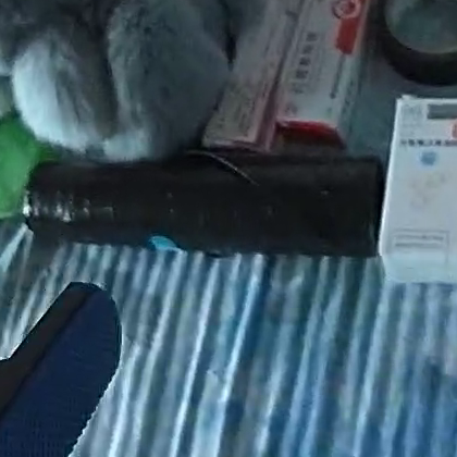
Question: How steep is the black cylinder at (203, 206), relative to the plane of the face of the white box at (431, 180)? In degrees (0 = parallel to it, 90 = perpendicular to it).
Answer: 2 deg

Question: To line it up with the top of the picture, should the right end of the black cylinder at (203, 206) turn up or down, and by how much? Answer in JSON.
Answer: {"turn": "down", "degrees": 1}

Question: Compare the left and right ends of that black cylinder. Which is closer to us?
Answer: right

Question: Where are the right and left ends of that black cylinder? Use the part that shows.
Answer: (384, 199) and (24, 207)

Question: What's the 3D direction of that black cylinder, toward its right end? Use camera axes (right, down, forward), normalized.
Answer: [0.93, -0.02, -0.38]

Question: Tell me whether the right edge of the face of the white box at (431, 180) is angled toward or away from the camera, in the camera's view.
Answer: toward

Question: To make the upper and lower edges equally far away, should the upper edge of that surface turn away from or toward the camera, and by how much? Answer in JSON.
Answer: {"turn": "toward", "degrees": 26}

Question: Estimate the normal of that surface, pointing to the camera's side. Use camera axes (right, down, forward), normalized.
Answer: [-0.39, -0.38, -0.84]

